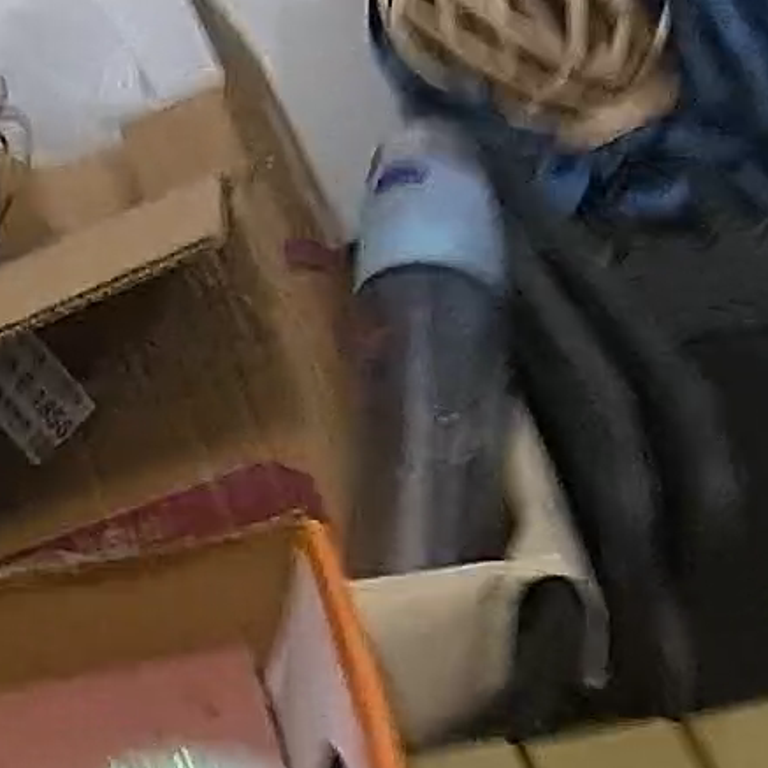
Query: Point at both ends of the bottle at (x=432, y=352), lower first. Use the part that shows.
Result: (x=426, y=580) and (x=421, y=125)
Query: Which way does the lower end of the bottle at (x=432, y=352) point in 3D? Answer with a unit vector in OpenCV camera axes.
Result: [-0.04, 0.91, -0.41]
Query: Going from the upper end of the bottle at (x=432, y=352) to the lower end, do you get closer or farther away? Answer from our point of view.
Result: Closer
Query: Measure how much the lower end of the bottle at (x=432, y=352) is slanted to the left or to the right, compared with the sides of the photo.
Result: Right by 1 degree
